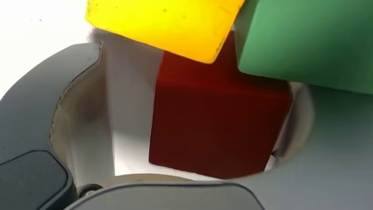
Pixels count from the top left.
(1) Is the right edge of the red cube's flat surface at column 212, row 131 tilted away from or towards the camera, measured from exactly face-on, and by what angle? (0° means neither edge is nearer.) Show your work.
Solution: Normal (right, down, forward): [-0.07, 0.58, -0.81]
Result: 1 deg towards
